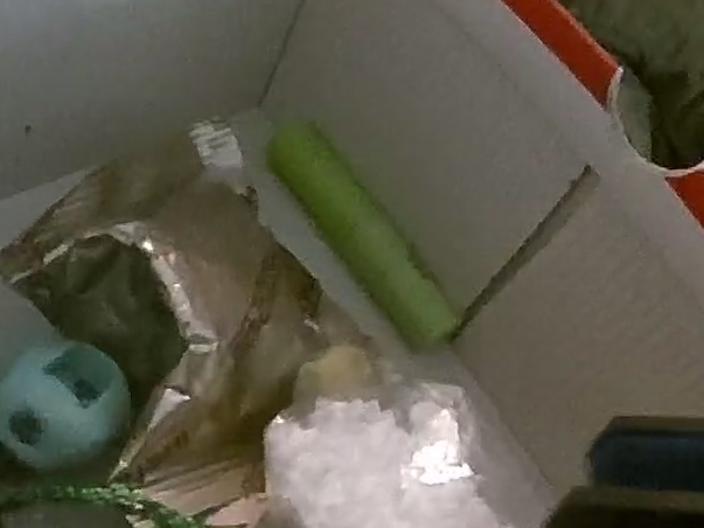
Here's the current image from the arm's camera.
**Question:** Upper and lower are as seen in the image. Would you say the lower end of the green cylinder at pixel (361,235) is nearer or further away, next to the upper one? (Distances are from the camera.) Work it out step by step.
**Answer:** Ends: lower (439,349); upper (277,125)
Axis, upper to lower (right, down, forward): [0.56, 0.79, -0.25]
Result: nearer

